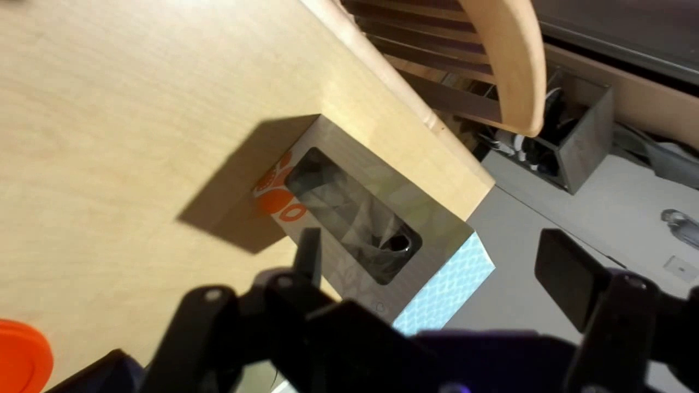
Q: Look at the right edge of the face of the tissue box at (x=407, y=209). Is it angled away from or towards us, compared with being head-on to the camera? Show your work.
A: Normal (right, down, forward): x=-0.45, y=-0.38, z=-0.81
Result: towards
